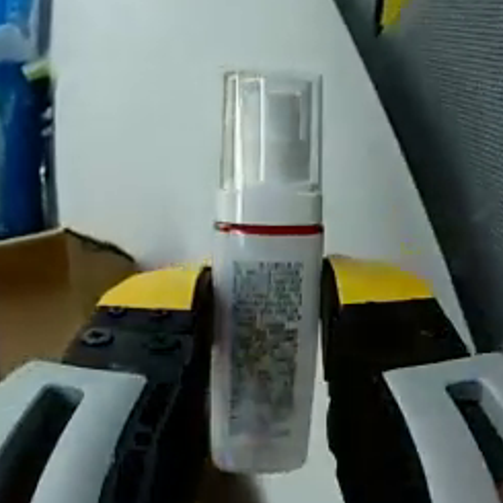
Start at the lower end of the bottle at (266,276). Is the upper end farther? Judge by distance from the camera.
no
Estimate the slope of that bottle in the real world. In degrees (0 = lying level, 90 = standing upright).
15 degrees
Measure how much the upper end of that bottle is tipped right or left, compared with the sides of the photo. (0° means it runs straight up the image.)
right by 3 degrees
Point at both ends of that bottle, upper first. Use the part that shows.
(274,74) and (255,472)
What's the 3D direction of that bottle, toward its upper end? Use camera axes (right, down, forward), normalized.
[0.04, -0.99, -0.11]
